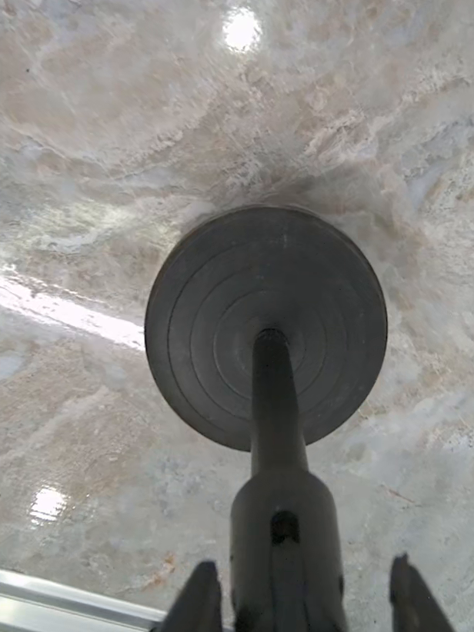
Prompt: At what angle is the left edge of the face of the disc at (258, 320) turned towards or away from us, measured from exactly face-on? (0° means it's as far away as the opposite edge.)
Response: 3 degrees towards us

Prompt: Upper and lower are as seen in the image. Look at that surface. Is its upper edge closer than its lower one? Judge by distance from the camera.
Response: Yes

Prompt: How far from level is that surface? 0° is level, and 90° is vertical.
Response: 9 degrees

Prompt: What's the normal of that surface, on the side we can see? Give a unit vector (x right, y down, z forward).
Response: x=0.01, y=0.21, z=-0.98

